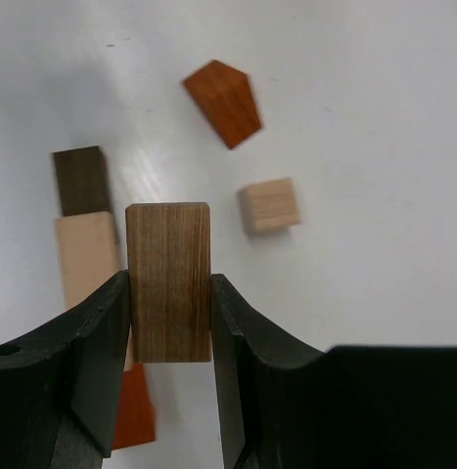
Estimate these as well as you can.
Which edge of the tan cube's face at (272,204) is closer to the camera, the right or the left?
left
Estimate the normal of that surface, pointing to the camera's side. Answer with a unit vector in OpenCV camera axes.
[0.16, -0.04, -0.99]
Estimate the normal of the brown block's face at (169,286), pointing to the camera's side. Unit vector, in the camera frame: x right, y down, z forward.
[0.16, 0.11, -0.98]
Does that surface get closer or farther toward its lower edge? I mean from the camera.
farther
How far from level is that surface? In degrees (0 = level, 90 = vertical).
8°
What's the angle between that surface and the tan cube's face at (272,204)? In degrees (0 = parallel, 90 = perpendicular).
8°
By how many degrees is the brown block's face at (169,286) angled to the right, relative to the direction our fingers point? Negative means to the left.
4
